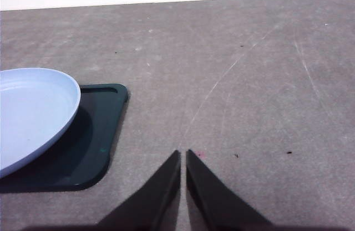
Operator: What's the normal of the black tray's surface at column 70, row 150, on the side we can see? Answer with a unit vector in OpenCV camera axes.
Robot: [-0.07, -0.76, -0.65]
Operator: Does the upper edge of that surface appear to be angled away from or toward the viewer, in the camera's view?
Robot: Away
